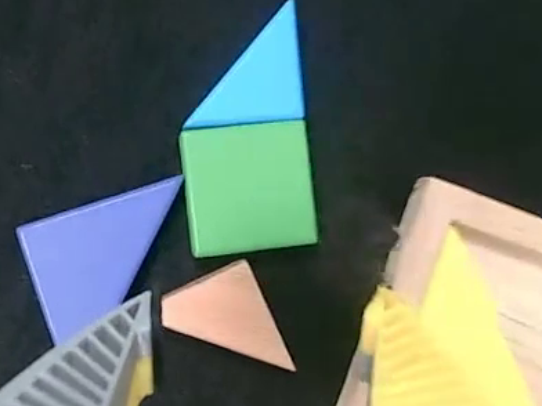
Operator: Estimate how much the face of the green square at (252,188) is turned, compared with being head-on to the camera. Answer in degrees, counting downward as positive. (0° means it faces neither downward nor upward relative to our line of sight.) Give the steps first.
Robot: Normal (right, down, forward): (0.21, -0.01, -0.98)
Result: -2
